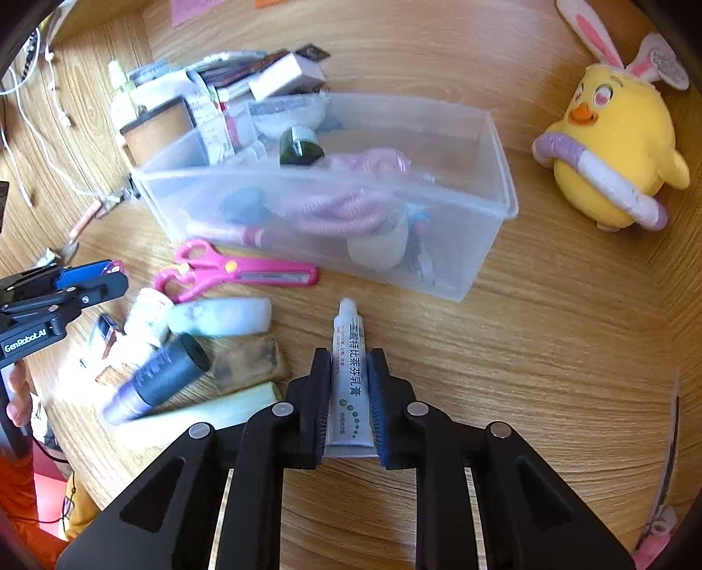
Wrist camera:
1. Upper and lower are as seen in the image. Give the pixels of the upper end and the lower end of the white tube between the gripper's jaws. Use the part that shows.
(348,298) and (348,448)
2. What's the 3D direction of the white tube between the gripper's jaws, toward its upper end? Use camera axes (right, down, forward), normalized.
[-0.01, -0.54, 0.84]
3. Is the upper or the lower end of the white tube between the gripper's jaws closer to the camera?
the lower end
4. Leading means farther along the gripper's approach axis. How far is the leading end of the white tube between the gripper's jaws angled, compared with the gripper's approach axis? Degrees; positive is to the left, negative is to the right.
0
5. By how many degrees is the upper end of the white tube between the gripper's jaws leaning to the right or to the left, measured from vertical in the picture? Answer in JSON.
{"direction": "none", "degrees": 0}
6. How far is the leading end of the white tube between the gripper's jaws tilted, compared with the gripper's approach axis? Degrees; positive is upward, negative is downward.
19
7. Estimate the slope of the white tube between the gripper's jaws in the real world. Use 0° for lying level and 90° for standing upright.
20 deg
